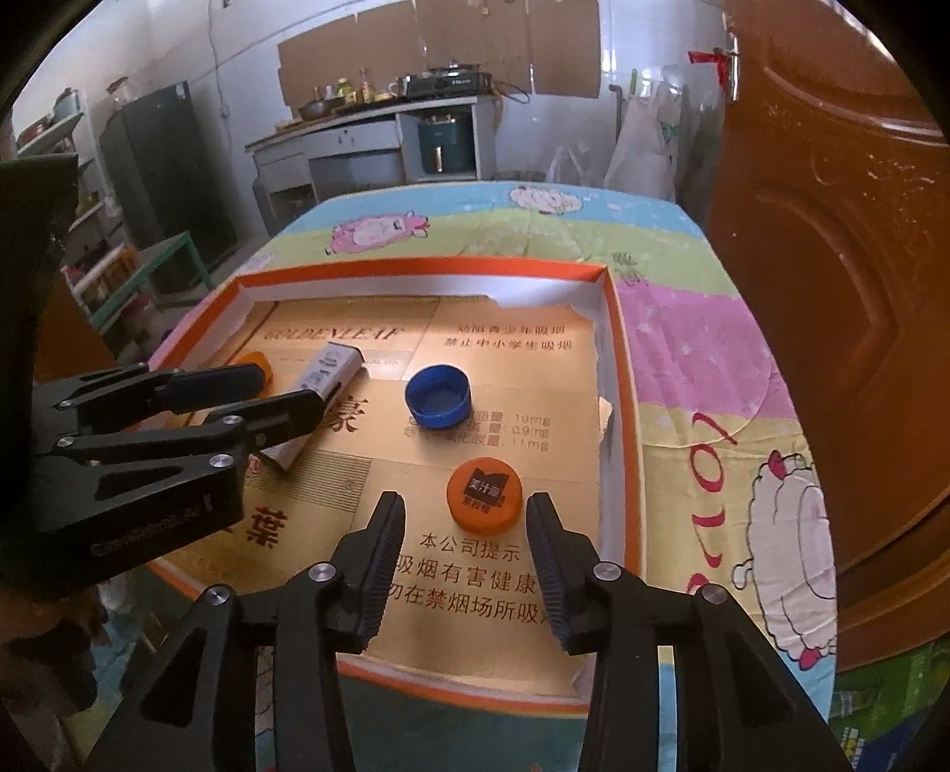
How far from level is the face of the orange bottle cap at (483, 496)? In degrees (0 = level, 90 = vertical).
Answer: 7°.
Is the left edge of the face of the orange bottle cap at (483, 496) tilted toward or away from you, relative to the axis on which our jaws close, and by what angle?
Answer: Away from me by 7°.
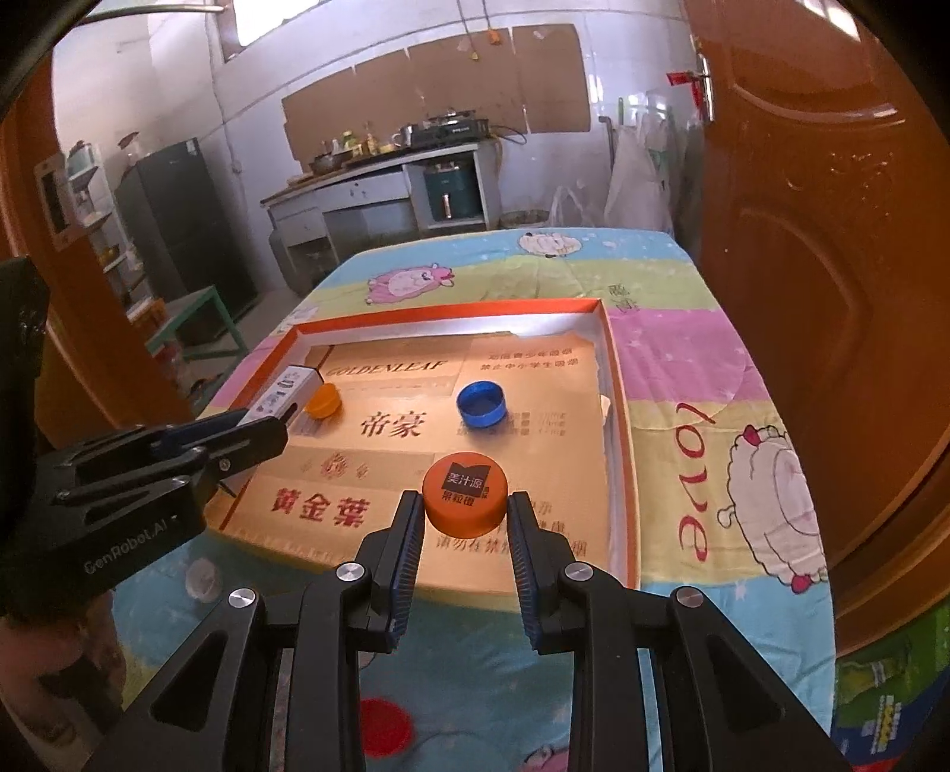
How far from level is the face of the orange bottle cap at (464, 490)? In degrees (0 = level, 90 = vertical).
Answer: 7°.
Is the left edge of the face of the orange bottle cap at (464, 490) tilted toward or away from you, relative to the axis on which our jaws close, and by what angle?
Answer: Away from me by 4°.
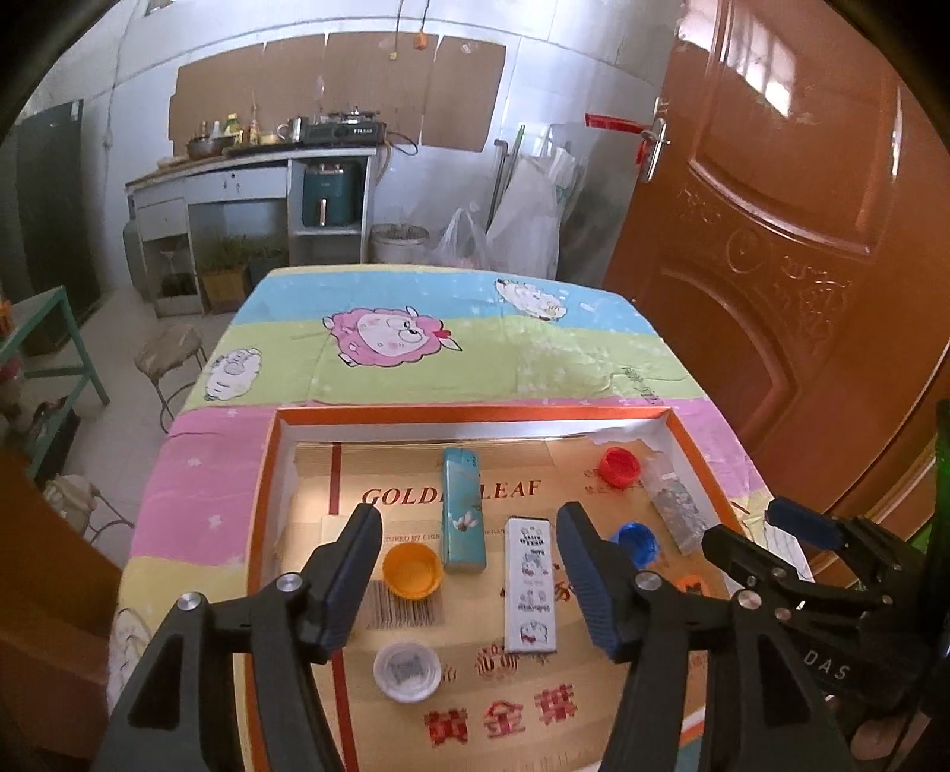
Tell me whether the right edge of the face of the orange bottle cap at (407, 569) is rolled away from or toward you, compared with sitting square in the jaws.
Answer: Away from me.
